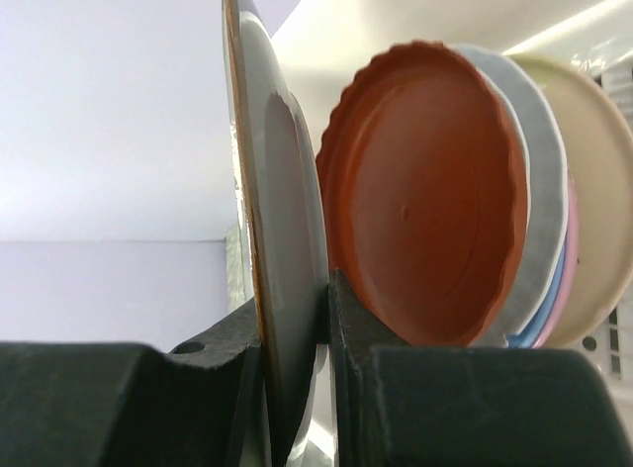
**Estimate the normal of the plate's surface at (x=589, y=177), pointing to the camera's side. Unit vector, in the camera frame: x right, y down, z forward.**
(-0.82, 0.05, -0.57)

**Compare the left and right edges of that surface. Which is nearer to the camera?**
The right edge

